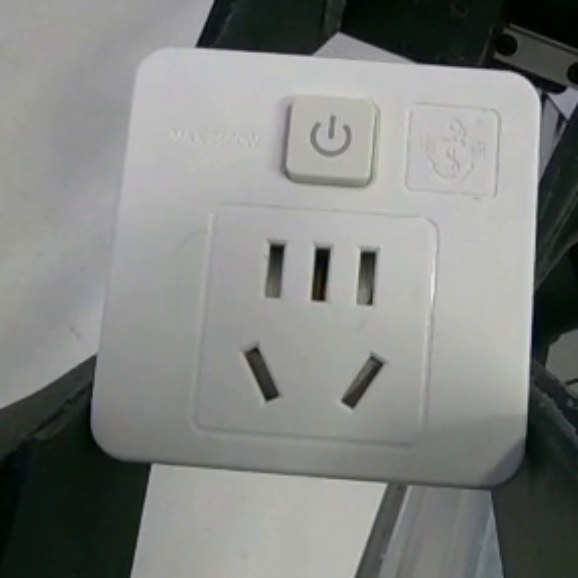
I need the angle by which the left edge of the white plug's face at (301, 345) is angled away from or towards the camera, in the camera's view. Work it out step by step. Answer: Normal (right, down, forward): x=-0.08, y=-0.12, z=-0.99
Result: 4° away from the camera.
